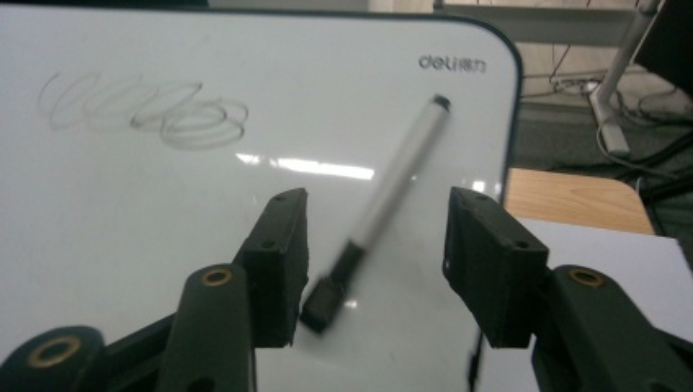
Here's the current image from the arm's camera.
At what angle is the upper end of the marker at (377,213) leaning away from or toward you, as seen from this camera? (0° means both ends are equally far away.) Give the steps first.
Ends: upper (444,97); lower (311,330)
Axis, lower to upper (right, down, forward): x=0.50, y=-0.87, z=-0.01
Result: 0 degrees
